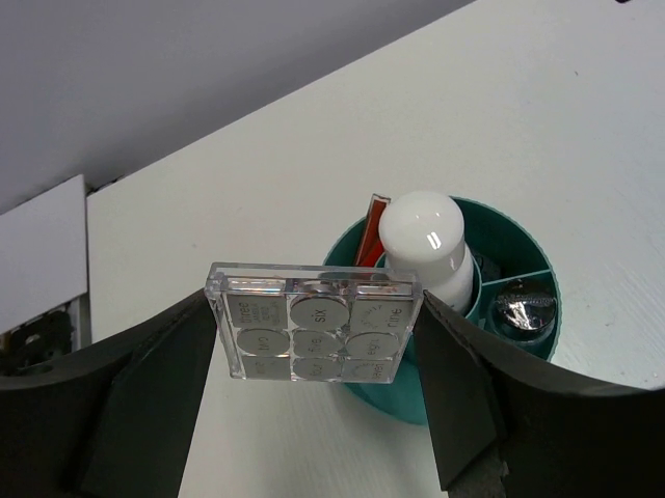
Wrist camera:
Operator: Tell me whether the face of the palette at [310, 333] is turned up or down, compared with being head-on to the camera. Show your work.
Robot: Normal (right, down, forward): x=0.00, y=0.69, z=-0.72
Result: down
